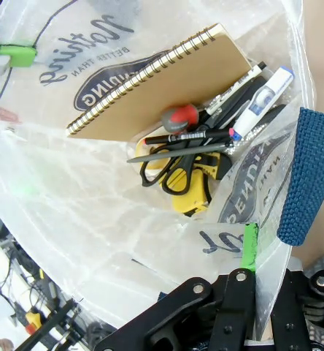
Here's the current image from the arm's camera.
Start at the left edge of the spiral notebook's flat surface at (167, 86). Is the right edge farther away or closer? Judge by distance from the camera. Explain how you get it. Normal (right, down, forward): [0.31, 0.93, -0.20]
Result: farther away
